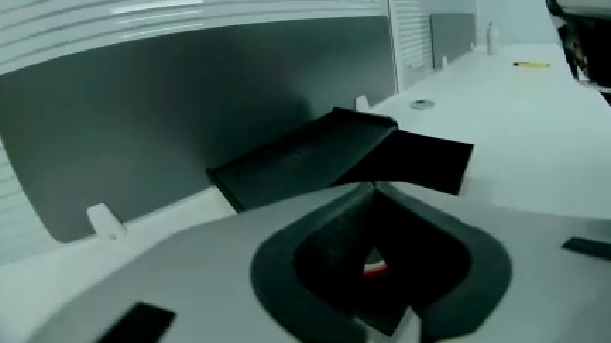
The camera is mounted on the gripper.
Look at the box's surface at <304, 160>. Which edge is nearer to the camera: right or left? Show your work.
Normal (right, down, forward): (-0.20, -0.79, -0.58)
Result: the right edge
